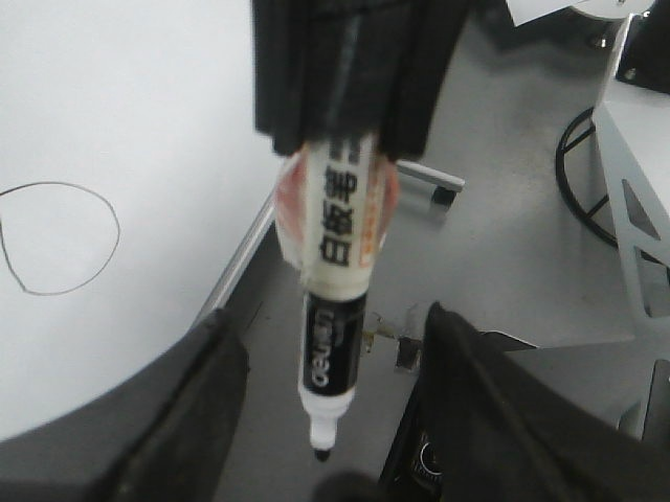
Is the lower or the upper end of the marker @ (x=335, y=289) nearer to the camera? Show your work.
Ends: upper (x=350, y=132); lower (x=318, y=460)
Axis, lower to upper (right, down, forward): (0.07, -0.78, -0.63)
Result: The upper end.
